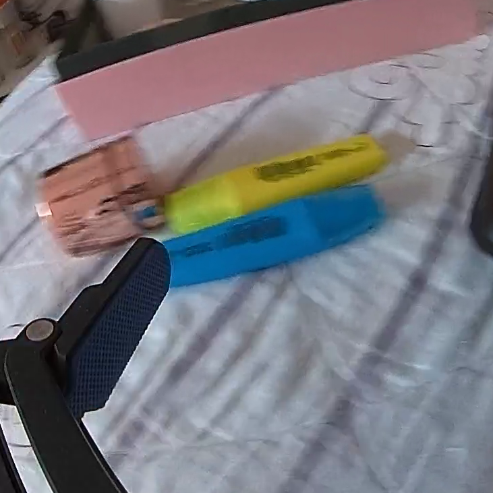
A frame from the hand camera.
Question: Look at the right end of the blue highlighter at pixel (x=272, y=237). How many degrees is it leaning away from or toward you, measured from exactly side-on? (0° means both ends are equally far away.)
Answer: 4° toward me

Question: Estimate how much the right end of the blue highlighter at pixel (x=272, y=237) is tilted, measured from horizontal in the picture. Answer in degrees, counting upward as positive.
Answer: 17

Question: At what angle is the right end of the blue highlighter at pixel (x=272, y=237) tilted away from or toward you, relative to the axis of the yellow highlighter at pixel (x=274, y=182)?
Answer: 9° toward me

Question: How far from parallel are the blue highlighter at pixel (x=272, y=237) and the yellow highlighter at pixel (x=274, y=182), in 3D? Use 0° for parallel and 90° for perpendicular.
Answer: 9°

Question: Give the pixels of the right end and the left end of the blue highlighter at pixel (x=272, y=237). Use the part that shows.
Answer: (x=380, y=201) and (x=163, y=269)

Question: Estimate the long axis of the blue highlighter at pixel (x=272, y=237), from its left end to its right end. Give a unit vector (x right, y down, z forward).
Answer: x=0.95, y=-0.30, z=-0.13

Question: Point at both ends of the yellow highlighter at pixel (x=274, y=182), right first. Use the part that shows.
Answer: (x=385, y=145) and (x=163, y=216)

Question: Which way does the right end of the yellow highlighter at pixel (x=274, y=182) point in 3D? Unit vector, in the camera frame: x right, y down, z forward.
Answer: x=0.95, y=-0.32, z=0.02

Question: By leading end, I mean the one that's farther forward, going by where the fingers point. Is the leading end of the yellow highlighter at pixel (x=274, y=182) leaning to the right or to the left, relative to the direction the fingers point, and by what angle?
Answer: 68° to the right

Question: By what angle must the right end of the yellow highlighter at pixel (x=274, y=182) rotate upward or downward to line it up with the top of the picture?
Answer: Turn it 18° downward

